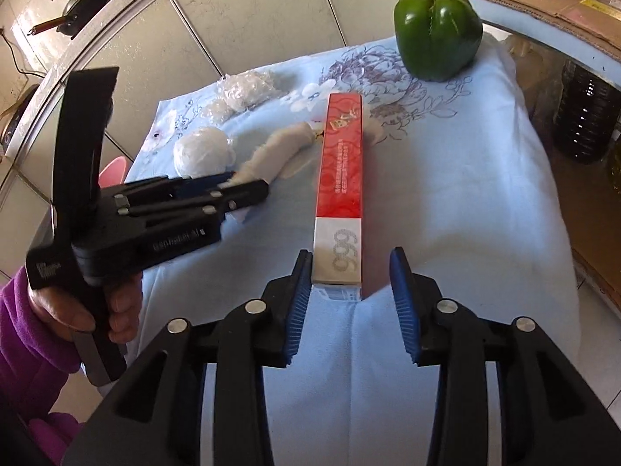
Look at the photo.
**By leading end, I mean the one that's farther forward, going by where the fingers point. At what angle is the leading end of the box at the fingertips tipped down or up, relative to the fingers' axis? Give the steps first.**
Ends: upper (346, 92); lower (333, 300)
Axis, lower to upper (right, down, forward): x=0.10, y=-0.92, z=0.38
Fingers: x=0.14, y=-0.42, z=0.90
Result: 43° up

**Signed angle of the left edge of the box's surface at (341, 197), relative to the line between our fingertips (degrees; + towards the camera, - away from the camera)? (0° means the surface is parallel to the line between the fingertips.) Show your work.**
Normal (right, down, forward): x=-0.15, y=-0.39, z=-0.91
Line between the fingertips: x=0.99, y=0.01, z=-0.14
Result: -1

